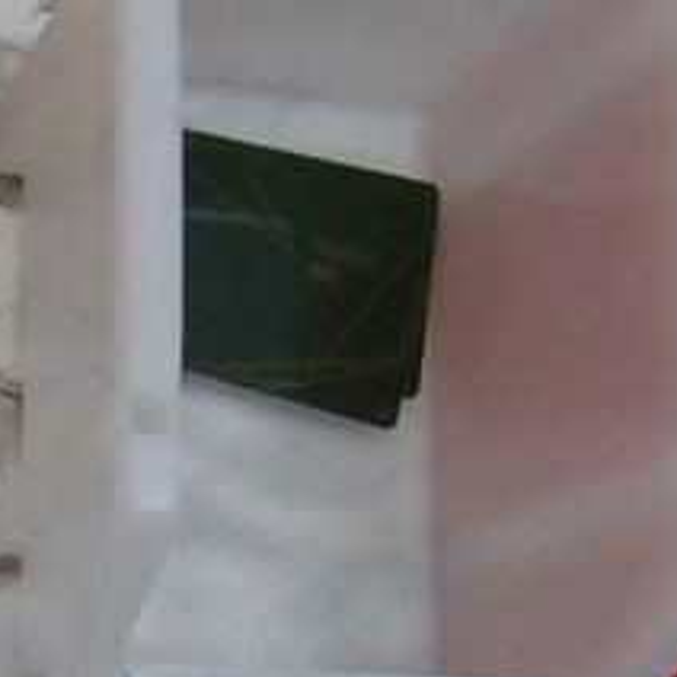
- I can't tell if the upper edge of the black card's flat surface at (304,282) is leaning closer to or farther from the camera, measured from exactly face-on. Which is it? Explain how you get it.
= Normal (right, down, forward): (0.49, -0.34, -0.80)
Result: farther from the camera
